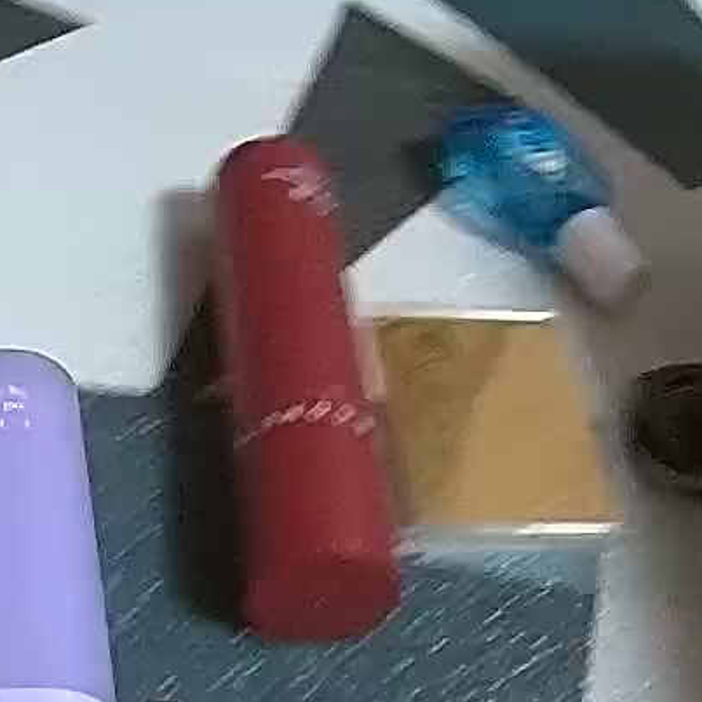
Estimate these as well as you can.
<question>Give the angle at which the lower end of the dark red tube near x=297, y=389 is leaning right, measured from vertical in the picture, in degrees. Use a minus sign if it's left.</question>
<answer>9</answer>
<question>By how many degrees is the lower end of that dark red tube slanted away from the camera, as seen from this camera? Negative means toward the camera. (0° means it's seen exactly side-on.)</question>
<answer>-46</answer>
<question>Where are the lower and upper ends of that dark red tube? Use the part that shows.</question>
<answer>x=332, y=641 and x=254, y=139</answer>
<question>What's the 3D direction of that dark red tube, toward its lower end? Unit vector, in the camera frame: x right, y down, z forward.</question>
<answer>[0.14, 0.69, -0.71]</answer>
